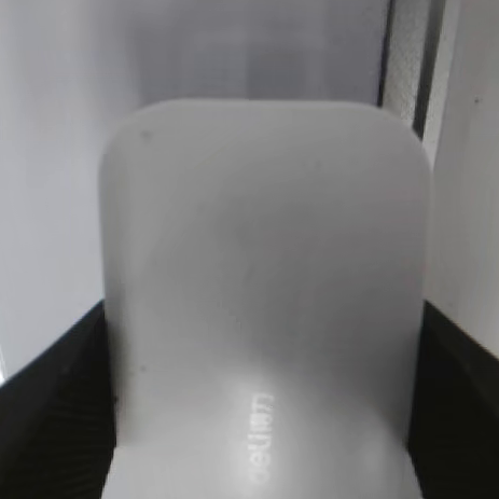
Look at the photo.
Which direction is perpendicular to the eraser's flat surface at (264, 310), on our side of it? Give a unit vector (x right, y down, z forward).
[-0.02, 0.24, -0.97]
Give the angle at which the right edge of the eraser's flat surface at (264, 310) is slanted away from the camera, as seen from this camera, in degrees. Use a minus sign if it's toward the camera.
0
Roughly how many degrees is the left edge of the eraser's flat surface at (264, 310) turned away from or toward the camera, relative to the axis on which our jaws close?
1° away.
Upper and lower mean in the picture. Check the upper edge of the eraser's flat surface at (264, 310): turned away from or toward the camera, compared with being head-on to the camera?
Toward.
